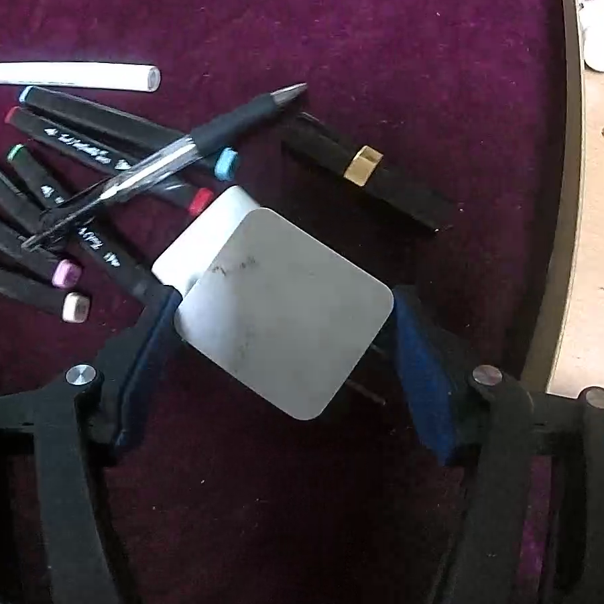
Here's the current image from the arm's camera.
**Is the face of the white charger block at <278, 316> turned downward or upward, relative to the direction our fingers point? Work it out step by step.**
Normal (right, down, forward): x=-0.07, y=-0.03, z=-1.00
Fingers: x=-0.05, y=-0.50, z=0.86
Result: Upward

